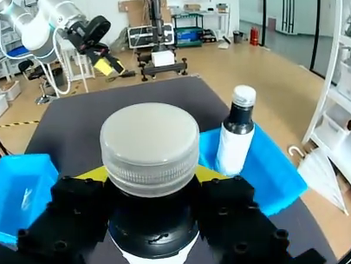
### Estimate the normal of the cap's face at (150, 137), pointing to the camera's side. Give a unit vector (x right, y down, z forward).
(0.06, -0.70, -0.71)

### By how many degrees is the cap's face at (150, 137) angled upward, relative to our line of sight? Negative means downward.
43

